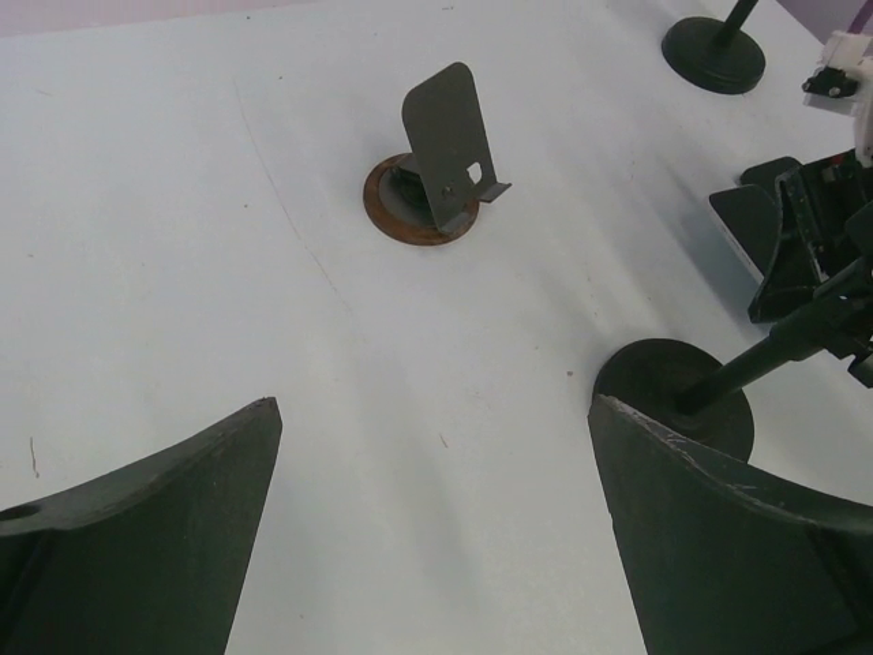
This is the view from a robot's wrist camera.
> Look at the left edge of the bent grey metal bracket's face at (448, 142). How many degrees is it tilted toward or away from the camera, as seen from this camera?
Toward by 45°
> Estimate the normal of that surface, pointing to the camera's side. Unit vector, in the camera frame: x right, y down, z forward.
[0.68, 0.32, -0.66]
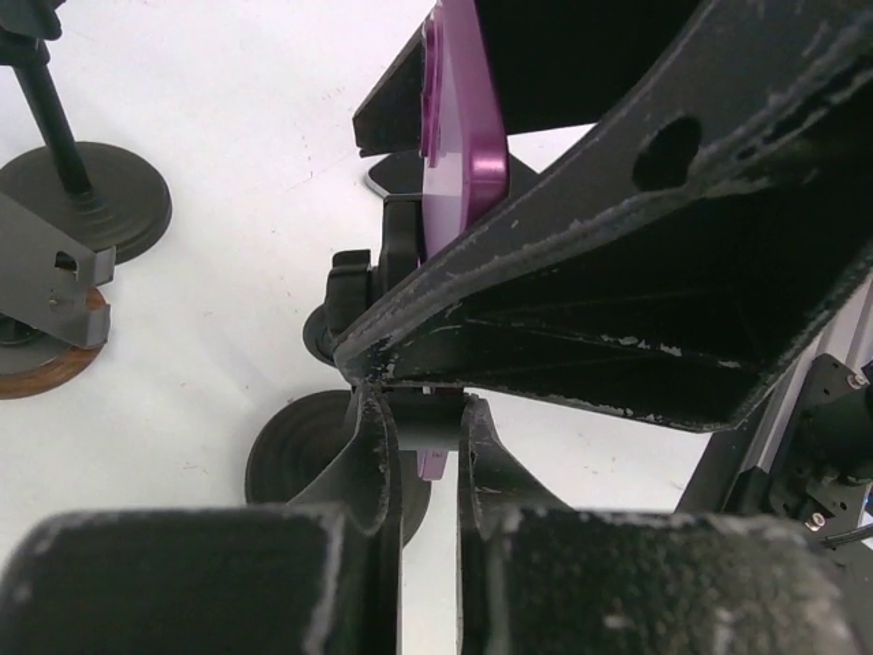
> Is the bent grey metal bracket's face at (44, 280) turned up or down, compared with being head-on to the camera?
Up
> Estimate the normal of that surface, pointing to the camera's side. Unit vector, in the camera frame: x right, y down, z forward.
[0.94, -0.30, -0.13]
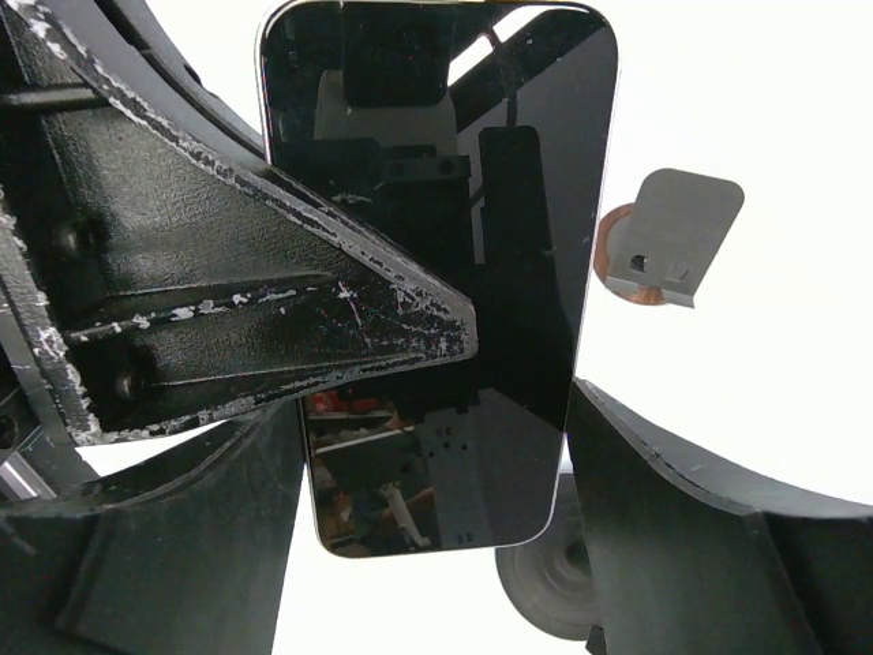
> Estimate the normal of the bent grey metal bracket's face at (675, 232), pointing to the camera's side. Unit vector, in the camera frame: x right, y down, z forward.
[-0.27, 0.64, -0.72]
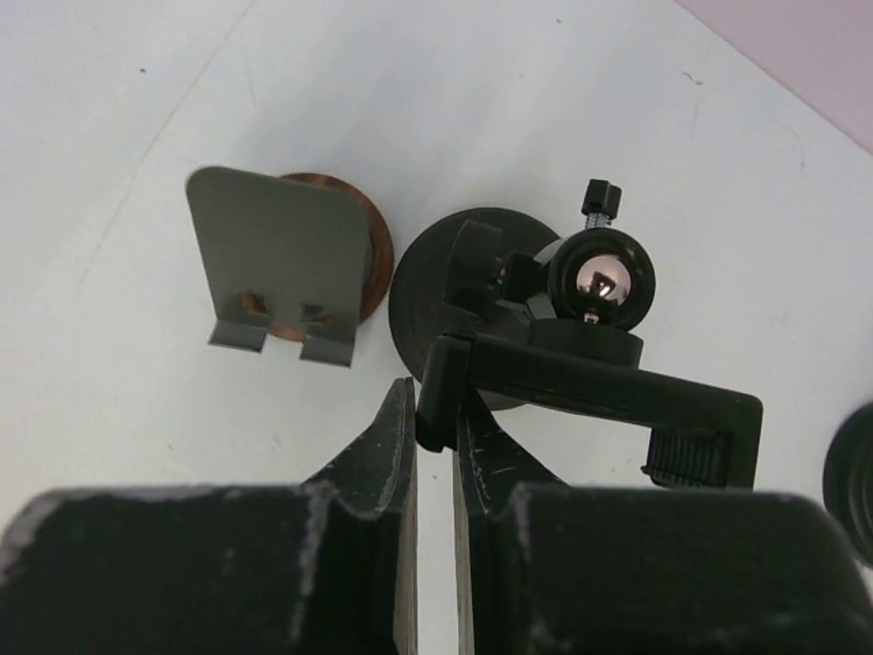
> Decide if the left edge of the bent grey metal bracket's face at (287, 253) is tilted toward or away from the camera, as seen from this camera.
Away
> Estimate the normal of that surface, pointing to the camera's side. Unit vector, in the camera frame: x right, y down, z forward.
[-0.10, 0.80, -0.59]
